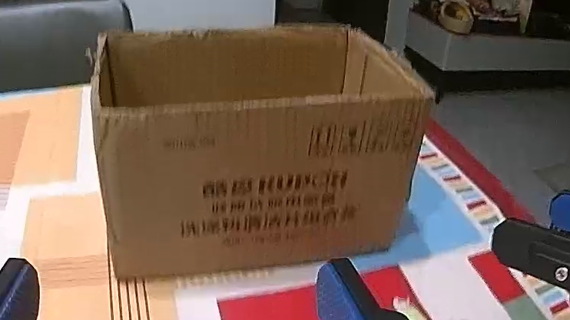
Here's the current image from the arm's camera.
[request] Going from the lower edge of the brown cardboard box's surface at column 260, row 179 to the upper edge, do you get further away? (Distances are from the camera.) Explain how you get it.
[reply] Normal (right, down, forward): [0.27, 0.57, -0.77]
Result: no
